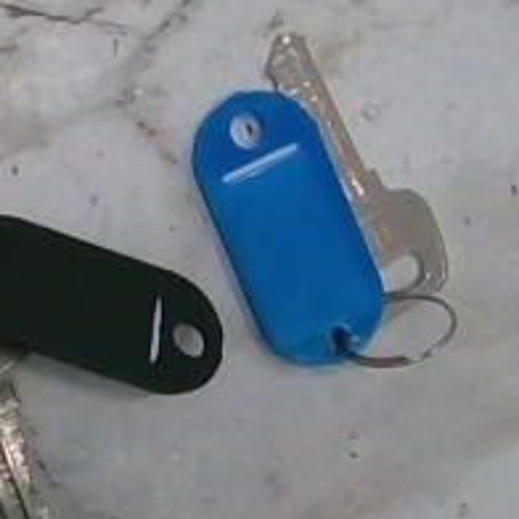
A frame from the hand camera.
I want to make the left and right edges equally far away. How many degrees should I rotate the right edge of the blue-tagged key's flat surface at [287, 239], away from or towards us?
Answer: turn it towards us by 26°
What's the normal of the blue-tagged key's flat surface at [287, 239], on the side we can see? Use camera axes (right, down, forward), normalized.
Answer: x=0.42, y=-0.03, z=-0.91
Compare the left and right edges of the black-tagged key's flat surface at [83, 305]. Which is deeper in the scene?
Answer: the right edge
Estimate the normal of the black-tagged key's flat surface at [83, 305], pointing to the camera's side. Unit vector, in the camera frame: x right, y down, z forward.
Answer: x=0.55, y=-0.15, z=-0.82
